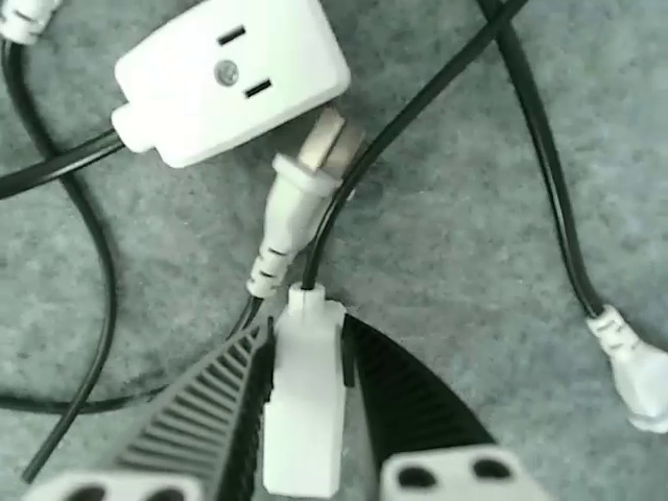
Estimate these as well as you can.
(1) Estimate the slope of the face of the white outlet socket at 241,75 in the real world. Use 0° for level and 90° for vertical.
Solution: 10 degrees
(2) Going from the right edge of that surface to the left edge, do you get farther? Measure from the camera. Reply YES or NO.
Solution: YES
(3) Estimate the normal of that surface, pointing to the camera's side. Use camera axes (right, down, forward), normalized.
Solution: [-0.09, 0.36, -0.93]
